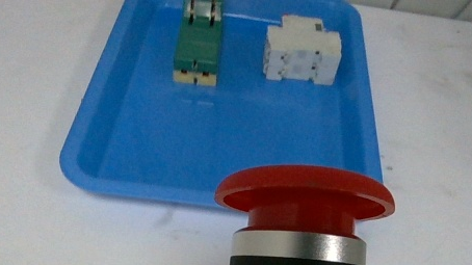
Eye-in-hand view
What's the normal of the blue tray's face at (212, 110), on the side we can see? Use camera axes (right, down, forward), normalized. x=0.11, y=-0.71, z=-0.70
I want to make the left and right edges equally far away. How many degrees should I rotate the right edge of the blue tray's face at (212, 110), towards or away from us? turn it 6 degrees towards us
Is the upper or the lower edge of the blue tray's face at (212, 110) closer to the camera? the lower edge
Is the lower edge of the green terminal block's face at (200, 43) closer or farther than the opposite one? closer
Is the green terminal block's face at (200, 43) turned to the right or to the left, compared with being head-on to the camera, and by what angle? 1 degree to the right
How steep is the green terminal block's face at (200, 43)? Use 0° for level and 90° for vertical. 3 degrees
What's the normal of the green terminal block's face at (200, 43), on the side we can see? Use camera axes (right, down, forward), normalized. x=0.07, y=-0.68, z=-0.73
